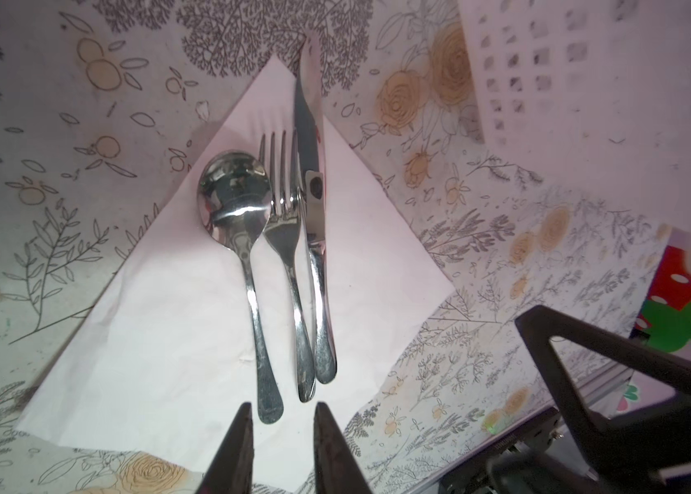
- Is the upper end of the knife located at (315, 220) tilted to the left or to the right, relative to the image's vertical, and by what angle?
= Left by 4 deg.
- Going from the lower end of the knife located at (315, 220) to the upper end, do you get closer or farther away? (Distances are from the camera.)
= Closer.
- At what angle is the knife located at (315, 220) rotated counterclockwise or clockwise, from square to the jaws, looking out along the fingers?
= CCW by 7 deg.
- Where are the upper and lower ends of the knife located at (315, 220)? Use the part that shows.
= (302, 33) and (326, 383)
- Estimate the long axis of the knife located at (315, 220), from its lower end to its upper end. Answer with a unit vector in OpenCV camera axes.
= x=-0.03, y=-0.93, z=-0.36
